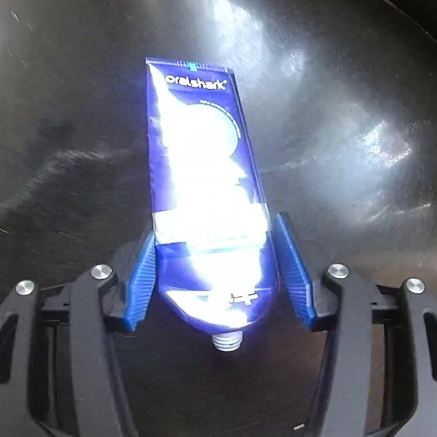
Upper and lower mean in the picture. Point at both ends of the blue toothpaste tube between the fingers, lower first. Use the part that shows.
(229, 350) and (187, 53)
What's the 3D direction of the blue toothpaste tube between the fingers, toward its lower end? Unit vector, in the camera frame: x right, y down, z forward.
x=0.15, y=0.97, z=-0.18
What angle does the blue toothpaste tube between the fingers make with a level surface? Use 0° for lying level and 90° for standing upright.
4°
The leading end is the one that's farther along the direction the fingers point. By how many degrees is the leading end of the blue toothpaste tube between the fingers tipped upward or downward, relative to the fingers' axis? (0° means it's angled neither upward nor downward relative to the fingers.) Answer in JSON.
{"direction": "up", "degrees": 51}
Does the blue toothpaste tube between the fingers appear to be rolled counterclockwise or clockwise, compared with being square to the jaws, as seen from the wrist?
CCW
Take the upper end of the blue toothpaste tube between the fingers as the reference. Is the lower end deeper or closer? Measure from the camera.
closer
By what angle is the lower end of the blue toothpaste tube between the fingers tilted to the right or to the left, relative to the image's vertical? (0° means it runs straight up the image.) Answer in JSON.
{"direction": "right", "degrees": 8}
